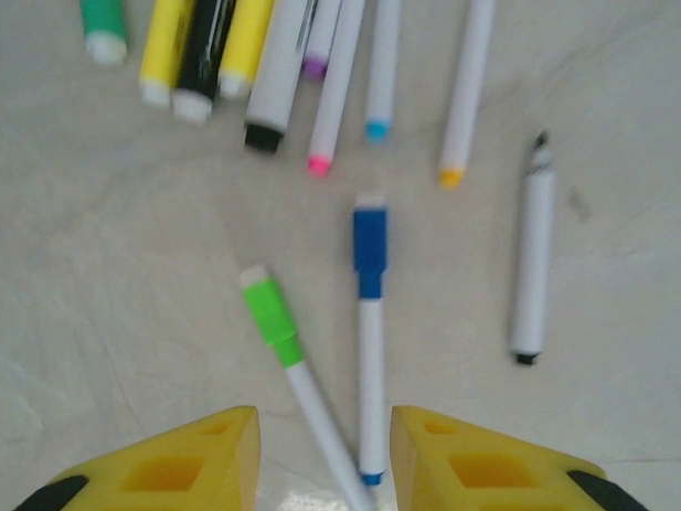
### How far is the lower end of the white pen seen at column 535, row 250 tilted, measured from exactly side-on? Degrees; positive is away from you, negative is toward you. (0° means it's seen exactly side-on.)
-5

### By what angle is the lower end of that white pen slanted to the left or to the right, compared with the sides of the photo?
Left by 5 deg.

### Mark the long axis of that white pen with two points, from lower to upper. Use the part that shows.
column 524, row 365 and column 545, row 131

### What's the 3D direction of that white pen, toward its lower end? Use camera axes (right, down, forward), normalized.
(-0.10, 0.99, -0.04)

